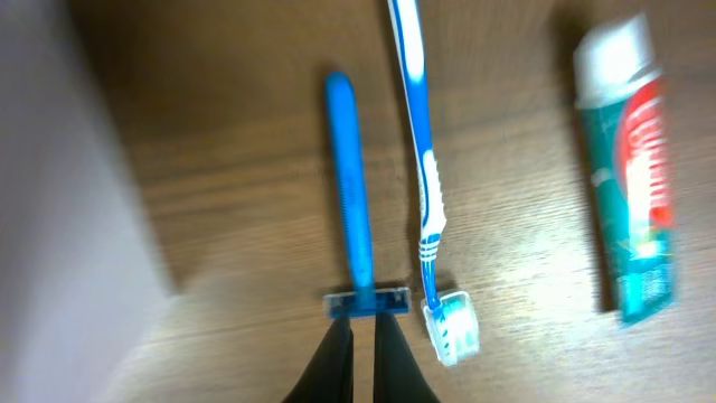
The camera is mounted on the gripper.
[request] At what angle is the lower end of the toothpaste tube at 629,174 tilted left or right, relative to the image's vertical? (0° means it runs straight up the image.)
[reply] 8° right
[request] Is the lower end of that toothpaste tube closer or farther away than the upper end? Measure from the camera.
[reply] farther away
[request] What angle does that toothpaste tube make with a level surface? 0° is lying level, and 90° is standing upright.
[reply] 3°
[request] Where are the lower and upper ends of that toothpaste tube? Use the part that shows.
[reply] 651,327 and 606,24
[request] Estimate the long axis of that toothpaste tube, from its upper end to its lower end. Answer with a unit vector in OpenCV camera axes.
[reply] [0.38, 0.86, 0.34]
